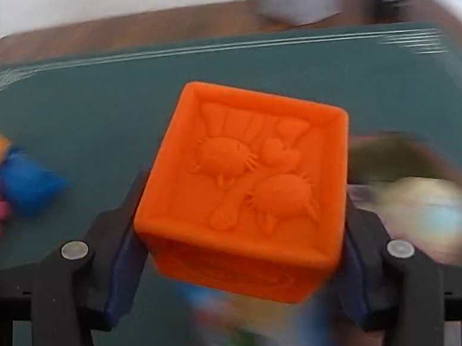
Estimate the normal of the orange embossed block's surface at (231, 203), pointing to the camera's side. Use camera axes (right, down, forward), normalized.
(0.00, -0.51, -0.86)
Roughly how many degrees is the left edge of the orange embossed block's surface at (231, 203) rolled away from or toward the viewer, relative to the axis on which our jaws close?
0 deg.
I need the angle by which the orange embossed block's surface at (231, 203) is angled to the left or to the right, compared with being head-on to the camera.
0 deg.
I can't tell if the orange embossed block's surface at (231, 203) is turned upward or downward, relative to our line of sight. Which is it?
Up.
